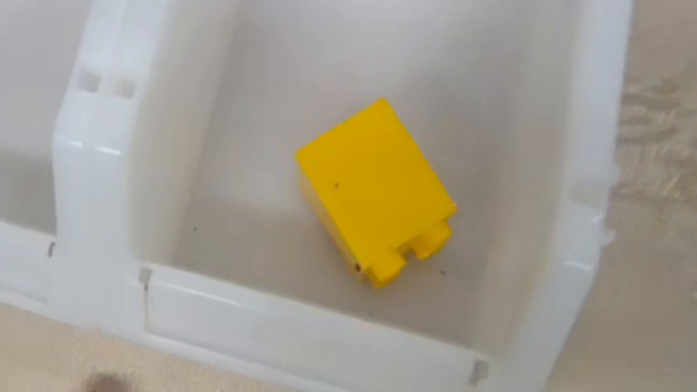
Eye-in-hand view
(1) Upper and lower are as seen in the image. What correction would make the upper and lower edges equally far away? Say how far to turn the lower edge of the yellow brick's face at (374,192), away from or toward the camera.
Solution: Turn it away from the camera by 14°.
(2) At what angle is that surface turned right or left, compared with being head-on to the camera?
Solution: Right by 2°.
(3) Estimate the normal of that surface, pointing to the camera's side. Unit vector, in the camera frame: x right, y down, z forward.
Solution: (0.01, -0.23, -0.97)
